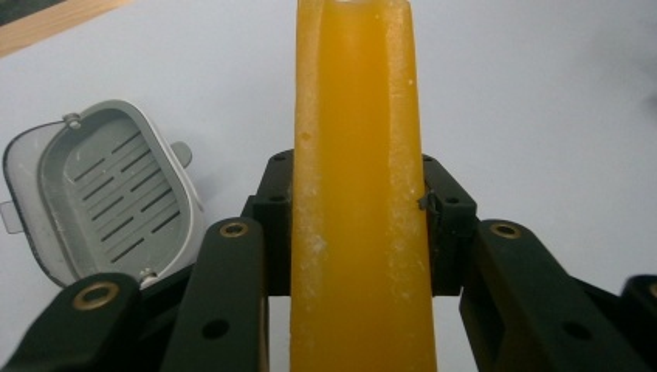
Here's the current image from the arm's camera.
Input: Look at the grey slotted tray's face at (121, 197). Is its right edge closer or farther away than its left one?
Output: closer
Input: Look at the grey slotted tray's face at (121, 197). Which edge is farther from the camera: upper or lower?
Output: the upper edge
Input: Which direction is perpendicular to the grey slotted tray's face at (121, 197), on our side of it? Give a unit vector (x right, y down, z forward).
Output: [-0.17, -0.20, -0.96]
